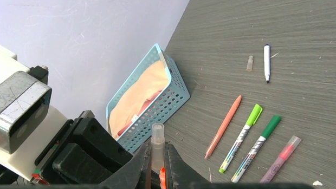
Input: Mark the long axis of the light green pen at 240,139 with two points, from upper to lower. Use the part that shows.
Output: 260,105 and 220,172
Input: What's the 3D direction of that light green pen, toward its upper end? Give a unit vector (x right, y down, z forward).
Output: x=0.48, y=-0.88, z=0.02
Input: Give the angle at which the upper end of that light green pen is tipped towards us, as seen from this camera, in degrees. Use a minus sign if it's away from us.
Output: 0
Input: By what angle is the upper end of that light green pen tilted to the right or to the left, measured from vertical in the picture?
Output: 31° to the right
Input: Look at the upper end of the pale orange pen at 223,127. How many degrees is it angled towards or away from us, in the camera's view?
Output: 1° away from us
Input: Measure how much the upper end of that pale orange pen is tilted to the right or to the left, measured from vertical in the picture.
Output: 29° to the right
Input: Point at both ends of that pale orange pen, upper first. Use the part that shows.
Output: 241,95 and 205,158
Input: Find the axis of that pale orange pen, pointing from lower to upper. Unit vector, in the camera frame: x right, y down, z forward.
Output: x=0.46, y=-0.89, z=0.03
